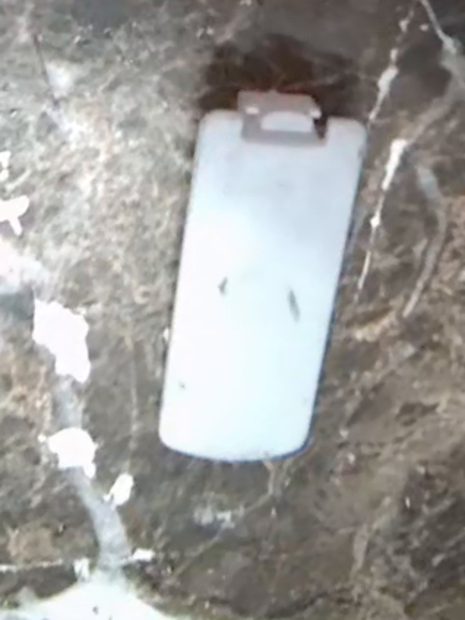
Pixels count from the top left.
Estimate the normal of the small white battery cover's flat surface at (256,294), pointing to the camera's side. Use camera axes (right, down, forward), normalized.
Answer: x=0.10, y=0.66, z=-0.75
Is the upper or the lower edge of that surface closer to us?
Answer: upper
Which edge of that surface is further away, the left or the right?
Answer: right
